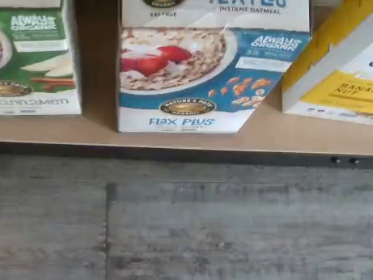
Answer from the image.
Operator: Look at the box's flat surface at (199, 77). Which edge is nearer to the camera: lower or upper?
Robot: Upper.
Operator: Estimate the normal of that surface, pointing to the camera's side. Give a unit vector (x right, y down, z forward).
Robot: [0.03, 0.94, -0.33]
